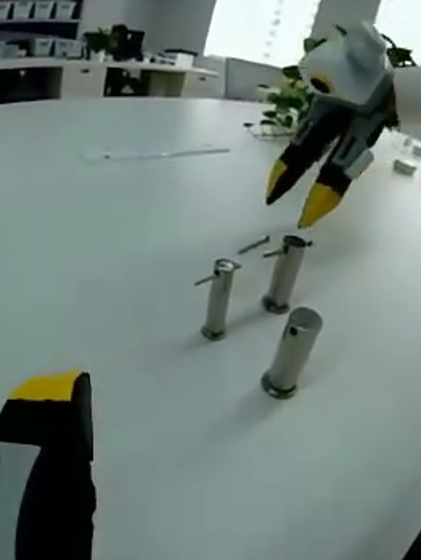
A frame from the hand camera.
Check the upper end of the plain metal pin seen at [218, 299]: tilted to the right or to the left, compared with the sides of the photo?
Right

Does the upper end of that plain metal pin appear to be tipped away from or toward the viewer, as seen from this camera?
Toward

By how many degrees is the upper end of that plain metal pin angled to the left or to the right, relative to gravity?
1 deg left

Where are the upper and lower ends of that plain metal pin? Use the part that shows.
[225, 258] and [212, 340]

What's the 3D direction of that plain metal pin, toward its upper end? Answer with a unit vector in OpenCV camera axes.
[0.12, -0.78, -0.61]

